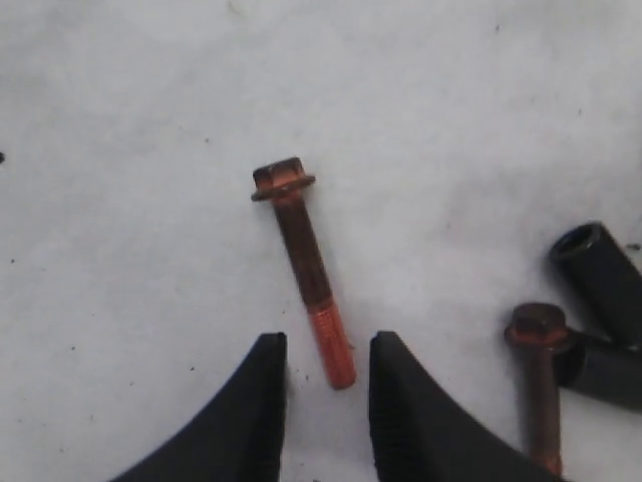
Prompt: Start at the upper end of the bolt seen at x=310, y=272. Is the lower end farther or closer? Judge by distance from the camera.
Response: Farther.

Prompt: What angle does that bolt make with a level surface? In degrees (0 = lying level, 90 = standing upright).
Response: 3°.

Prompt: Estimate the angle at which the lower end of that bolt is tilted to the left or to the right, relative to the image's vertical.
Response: Right by 17°.

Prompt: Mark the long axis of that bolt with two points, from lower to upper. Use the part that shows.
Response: x=346, y=388 and x=275, y=162

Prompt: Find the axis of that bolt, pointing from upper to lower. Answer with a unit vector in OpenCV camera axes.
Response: [0.29, 0.93, 0.22]

